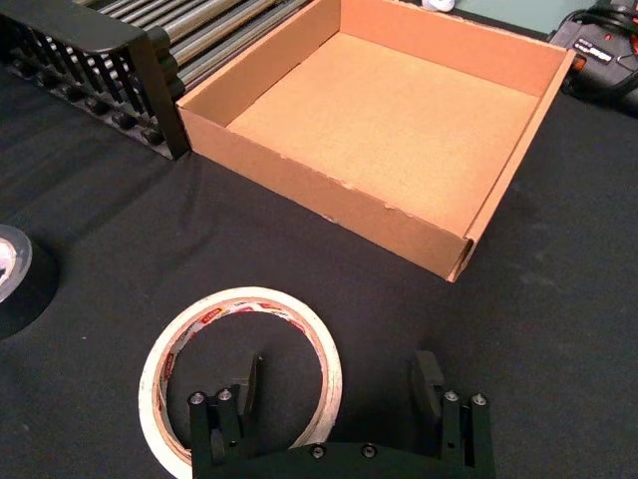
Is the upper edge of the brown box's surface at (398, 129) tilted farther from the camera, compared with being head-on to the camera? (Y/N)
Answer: Y
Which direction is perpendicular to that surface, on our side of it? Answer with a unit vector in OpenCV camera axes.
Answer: (-0.02, -0.57, -0.82)
